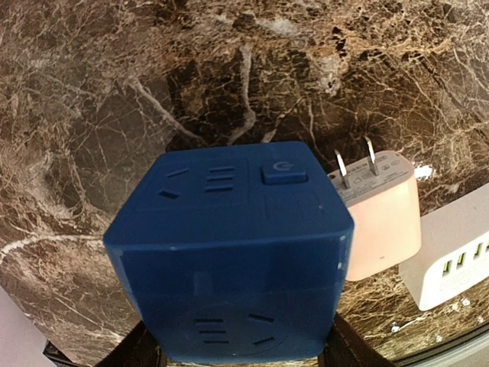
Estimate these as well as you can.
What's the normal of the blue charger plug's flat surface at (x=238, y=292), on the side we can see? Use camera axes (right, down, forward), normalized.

x=-0.01, y=0.43, z=-0.90

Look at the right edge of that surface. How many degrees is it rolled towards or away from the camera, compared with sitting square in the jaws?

towards by 2°

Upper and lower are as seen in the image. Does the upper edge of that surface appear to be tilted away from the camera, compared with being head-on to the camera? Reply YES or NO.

NO

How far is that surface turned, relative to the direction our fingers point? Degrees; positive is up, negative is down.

-2

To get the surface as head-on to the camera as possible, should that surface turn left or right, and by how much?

turn it right by 3°

